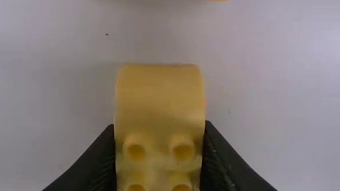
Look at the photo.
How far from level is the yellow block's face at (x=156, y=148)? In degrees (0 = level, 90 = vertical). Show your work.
Normal (right, down, forward): (0.07, 0.30, -0.95)
Up: (0.09, 0.43, -0.90)
Result: 8°
